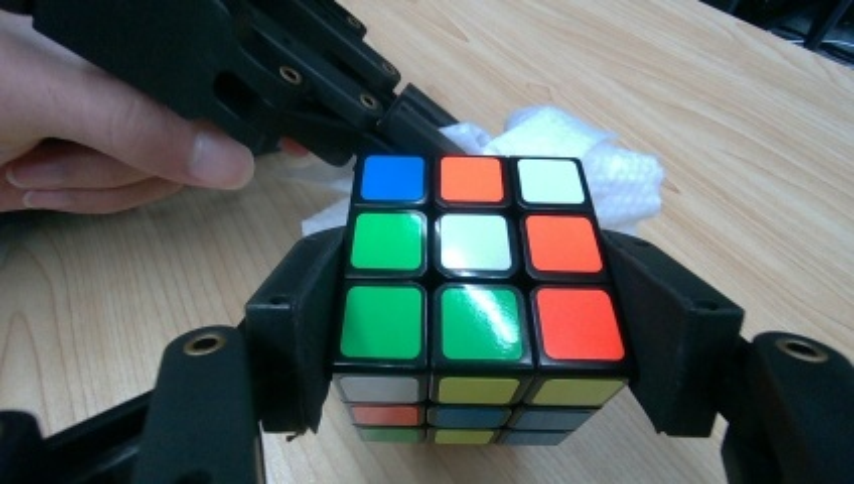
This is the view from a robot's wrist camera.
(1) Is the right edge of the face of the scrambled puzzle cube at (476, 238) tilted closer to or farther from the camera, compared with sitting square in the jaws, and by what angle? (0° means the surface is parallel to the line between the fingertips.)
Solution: 0°
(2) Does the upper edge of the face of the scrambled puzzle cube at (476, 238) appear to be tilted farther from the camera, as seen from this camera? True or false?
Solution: true
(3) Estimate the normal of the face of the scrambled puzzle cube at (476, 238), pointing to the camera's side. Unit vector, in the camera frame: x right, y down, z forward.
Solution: (0.01, -0.58, -0.81)
